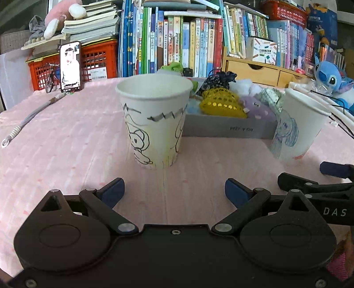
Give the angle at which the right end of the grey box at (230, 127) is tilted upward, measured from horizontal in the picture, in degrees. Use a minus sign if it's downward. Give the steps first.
Ends: right (276, 131); left (182, 125)
Result: -4
